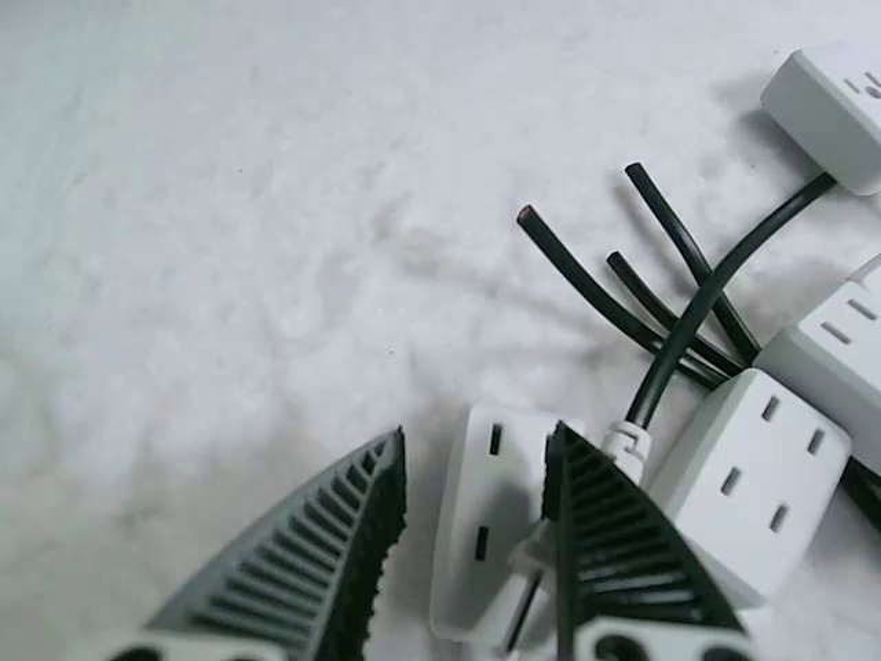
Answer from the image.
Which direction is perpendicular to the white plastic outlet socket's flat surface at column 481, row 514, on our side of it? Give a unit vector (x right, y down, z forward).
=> (0.05, -0.39, -0.92)
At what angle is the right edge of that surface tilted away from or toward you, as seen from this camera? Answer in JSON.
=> {"direction": "away", "degrees": 6}
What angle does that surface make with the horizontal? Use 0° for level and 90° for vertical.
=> 2°
